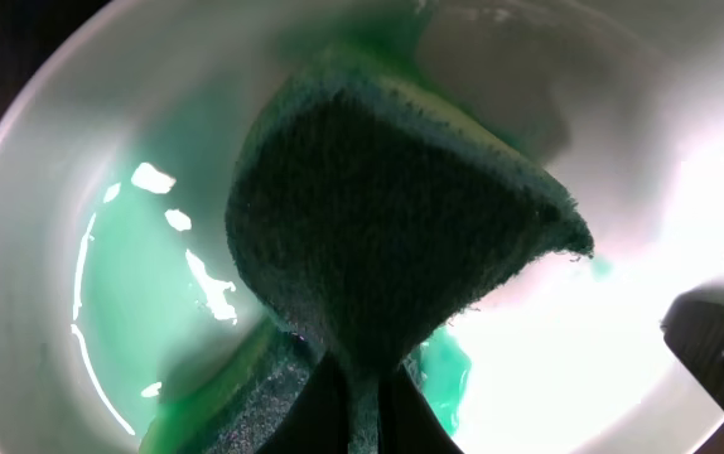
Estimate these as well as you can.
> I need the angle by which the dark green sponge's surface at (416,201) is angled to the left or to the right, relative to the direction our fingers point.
11 degrees right.
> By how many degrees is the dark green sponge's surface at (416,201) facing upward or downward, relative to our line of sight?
2 degrees down.
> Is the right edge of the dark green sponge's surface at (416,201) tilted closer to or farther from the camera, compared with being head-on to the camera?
Farther.
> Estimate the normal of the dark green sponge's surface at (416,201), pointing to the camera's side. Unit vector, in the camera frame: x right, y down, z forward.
(0.18, 0.09, -0.98)
